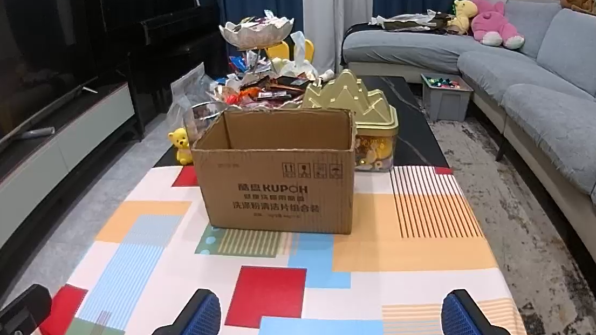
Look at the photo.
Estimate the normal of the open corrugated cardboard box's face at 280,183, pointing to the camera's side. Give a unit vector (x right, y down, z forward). x=-0.16, y=0.52, z=-0.84
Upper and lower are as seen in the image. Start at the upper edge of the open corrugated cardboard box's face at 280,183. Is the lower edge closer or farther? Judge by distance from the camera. Farther
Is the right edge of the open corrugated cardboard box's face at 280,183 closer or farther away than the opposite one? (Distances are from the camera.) Closer
